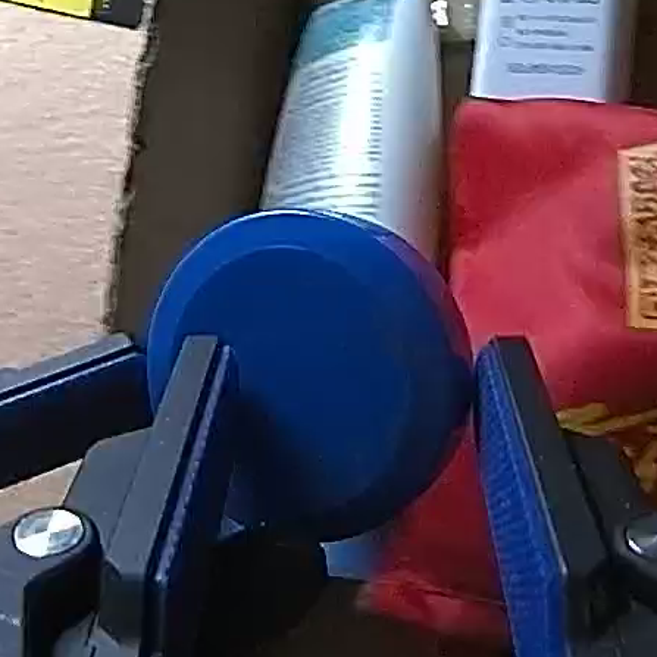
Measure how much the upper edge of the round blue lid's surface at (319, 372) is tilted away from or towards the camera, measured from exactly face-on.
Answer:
6° towards
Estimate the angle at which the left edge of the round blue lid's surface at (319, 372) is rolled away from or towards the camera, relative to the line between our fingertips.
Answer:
14° away
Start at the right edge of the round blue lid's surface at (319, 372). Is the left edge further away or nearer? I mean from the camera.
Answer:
further away
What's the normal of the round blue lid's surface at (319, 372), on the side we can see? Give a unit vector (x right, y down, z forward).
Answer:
(-0.27, 0.05, -0.96)
